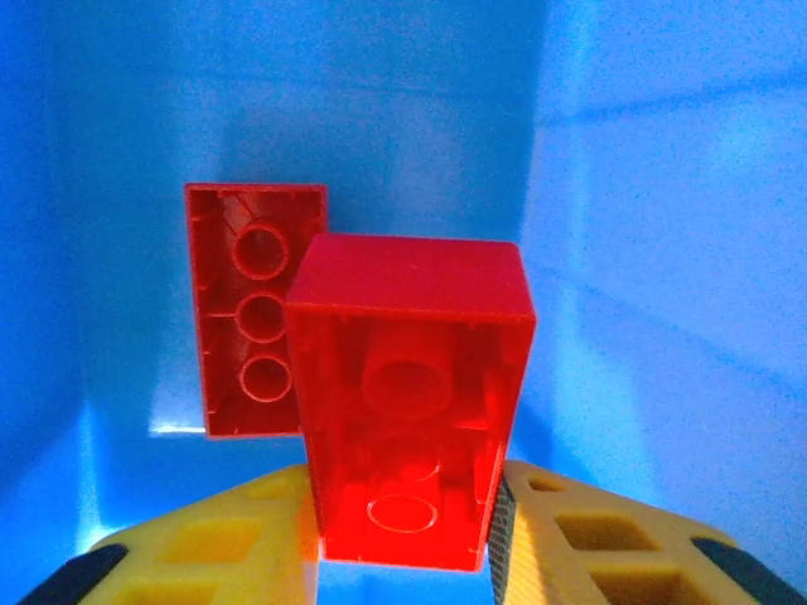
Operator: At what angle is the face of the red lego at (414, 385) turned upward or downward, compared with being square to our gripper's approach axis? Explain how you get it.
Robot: Normal (right, down, forward): [-0.04, 0.50, -0.86]
Fingers: [-0.01, -0.44, 0.90]
Result: 4° down.
